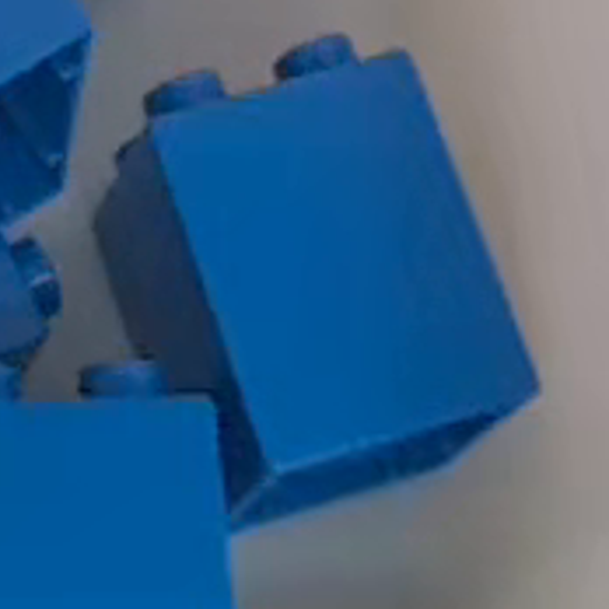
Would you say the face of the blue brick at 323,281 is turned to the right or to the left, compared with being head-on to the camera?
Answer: to the right
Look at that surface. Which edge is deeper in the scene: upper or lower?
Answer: the upper edge
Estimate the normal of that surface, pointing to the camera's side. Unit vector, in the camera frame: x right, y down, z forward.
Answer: x=0.27, y=-0.30, z=-0.91
